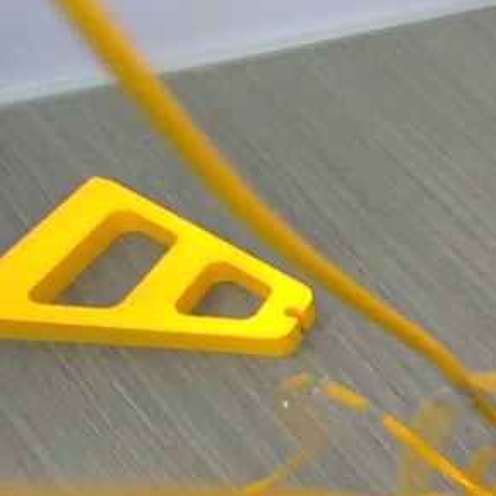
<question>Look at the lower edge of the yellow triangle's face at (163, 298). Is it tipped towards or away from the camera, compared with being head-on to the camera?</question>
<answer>towards</answer>
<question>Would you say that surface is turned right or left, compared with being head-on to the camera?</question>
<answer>left</answer>
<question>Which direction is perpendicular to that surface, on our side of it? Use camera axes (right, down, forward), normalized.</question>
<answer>(-0.14, -0.67, -0.73)</answer>
